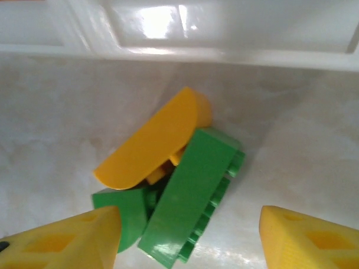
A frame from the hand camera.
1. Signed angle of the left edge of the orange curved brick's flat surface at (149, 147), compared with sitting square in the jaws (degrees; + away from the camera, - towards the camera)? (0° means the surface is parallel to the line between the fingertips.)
17
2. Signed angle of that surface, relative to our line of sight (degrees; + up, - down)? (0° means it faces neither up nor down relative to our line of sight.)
-6
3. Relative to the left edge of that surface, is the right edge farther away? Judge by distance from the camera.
no
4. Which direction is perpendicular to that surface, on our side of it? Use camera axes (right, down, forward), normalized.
x=-0.33, y=0.04, z=-0.94
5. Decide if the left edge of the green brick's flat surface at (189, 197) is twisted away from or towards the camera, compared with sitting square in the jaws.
away
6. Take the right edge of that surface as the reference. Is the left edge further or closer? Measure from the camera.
further
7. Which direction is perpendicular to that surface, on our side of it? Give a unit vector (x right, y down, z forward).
x=-0.32, y=0.05, z=-0.95
